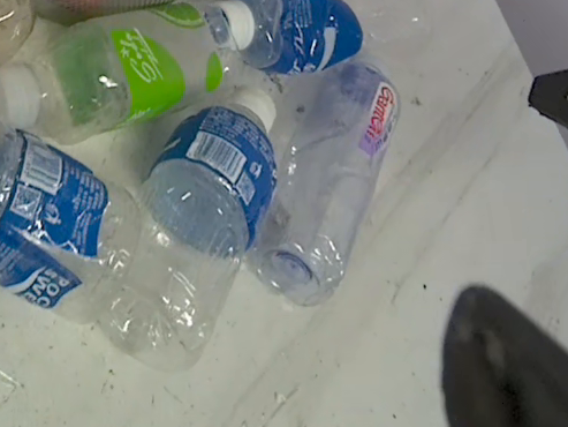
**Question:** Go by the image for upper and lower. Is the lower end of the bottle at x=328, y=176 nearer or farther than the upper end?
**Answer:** Nearer

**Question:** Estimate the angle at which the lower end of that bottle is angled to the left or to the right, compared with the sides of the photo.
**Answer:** To the left by 19 degrees

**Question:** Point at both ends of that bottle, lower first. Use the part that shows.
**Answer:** x=286, y=297 and x=369, y=62

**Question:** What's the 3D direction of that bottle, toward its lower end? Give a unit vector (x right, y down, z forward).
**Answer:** x=-0.35, y=0.75, z=-0.56

